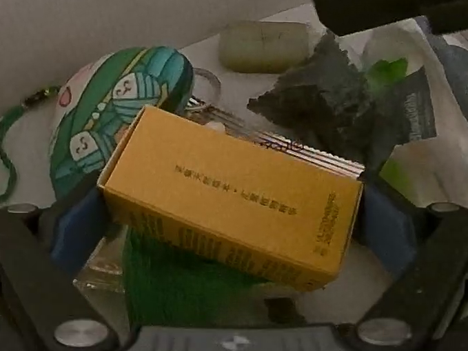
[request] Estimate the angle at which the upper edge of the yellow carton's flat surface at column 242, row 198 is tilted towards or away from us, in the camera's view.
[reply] Away from us by 19 degrees
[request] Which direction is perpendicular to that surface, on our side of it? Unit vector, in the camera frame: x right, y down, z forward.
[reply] (0.05, -0.36, -0.93)
